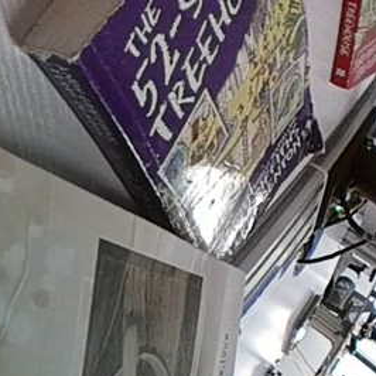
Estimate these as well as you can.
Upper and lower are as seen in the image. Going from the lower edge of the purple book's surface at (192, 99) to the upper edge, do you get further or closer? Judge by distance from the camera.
Closer
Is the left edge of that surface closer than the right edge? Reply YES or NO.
YES
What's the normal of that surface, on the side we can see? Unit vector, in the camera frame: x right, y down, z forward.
(0.81, 0.41, -0.41)
